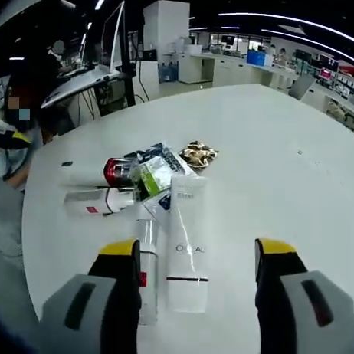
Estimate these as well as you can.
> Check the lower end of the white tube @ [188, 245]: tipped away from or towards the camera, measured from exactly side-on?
Towards
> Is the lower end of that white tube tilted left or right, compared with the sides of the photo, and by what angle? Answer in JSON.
{"direction": "left", "degrees": 1}
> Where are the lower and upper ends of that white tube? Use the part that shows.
[187, 313] and [190, 176]
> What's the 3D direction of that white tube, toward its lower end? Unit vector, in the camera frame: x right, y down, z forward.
(-0.09, 0.62, -0.78)
